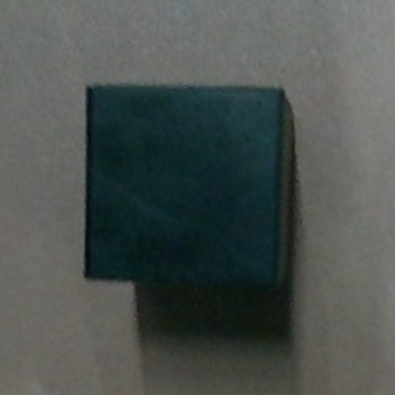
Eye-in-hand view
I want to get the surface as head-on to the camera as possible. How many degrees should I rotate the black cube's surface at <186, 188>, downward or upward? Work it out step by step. Normal (right, down, forward): x=-0.16, y=-0.04, z=-0.99
Result: Turn it 3° down.
